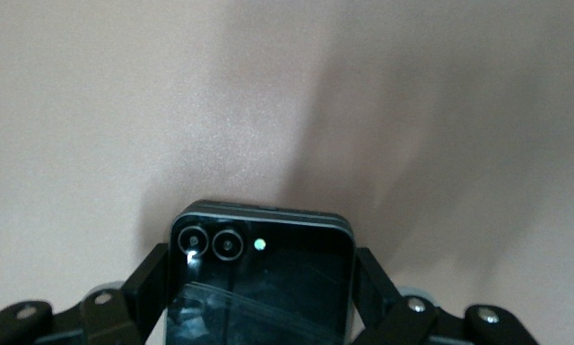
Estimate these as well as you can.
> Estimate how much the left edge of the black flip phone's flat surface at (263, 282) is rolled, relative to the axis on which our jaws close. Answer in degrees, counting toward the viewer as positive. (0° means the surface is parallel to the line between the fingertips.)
-1
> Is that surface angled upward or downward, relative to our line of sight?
downward
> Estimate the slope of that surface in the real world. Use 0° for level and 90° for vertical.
5°
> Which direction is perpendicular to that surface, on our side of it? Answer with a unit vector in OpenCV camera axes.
x=-0.02, y=0.13, z=-0.99
